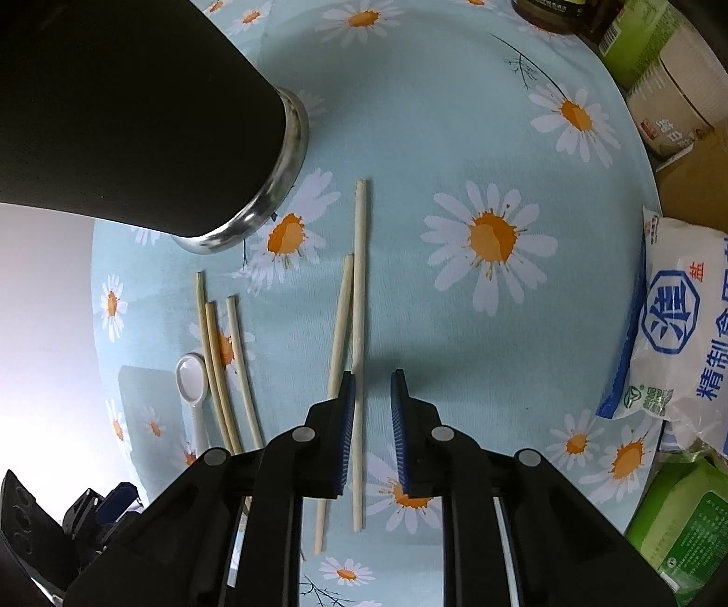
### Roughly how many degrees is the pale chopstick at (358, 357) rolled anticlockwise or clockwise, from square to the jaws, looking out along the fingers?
Clockwise by 1 degree

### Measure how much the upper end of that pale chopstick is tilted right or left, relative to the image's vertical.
Right by 1 degree

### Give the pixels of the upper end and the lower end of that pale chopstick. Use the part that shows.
(362, 179) and (357, 532)

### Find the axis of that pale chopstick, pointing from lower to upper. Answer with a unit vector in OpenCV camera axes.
x=0.02, y=-1.00, z=-0.03

